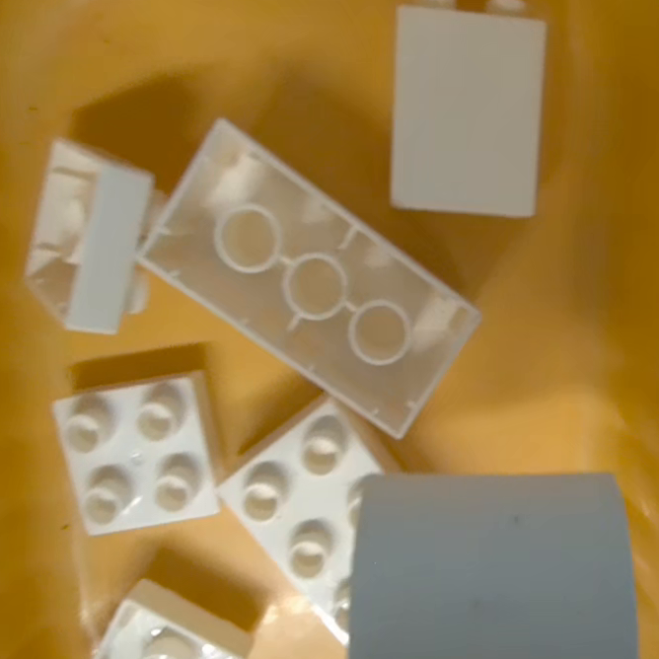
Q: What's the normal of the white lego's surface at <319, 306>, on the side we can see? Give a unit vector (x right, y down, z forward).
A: [-0.08, 0.12, -0.99]
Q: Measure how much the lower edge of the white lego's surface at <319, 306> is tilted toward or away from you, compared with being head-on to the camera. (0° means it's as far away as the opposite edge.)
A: Away from me by 5°
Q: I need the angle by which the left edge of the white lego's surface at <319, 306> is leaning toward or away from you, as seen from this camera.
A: Away from me by 6°
